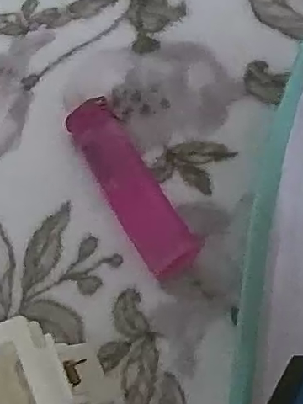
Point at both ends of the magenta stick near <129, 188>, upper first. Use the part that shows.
<81, 103> and <183, 269>
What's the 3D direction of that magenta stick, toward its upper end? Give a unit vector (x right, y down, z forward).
[-0.51, -0.74, 0.43]
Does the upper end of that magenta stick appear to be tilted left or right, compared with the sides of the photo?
left
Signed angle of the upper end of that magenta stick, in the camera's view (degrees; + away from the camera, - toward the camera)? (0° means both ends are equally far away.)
29
